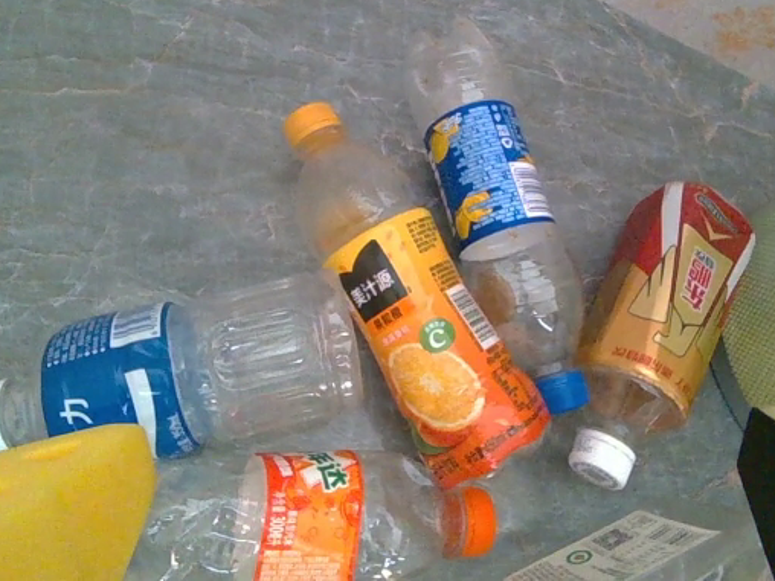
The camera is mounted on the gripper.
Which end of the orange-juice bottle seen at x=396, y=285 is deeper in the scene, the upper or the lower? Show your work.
Ends: upper x=294, y=111; lower x=503, y=465
Axis, lower to upper (right, down, forward): x=-0.50, y=-0.84, z=0.21
Result: upper
